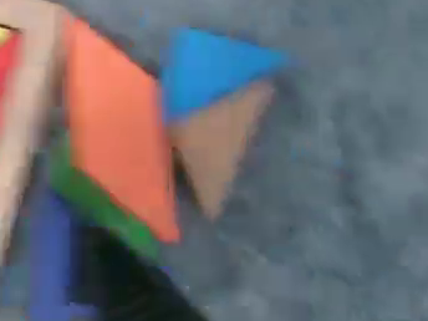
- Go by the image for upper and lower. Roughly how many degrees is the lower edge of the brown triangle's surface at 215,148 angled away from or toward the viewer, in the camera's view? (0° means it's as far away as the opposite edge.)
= Away from the viewer by 6 deg
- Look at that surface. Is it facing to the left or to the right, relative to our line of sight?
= To the right
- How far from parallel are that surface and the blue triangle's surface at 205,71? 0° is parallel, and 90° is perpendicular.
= 2 deg
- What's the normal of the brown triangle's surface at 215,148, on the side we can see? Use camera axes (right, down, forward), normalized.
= (0.33, 0.12, -0.94)
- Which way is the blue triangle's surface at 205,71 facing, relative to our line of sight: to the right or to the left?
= To the right
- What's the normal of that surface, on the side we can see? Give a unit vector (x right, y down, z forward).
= (0.35, 0.13, -0.93)
